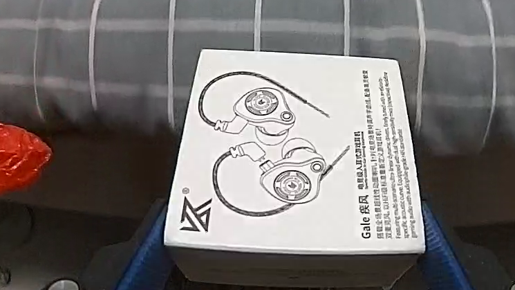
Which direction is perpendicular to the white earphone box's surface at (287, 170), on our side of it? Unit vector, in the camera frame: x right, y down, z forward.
x=-0.03, y=-0.54, z=-0.84
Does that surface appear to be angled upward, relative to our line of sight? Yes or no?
yes
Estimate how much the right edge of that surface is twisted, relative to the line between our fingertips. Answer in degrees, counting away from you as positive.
2
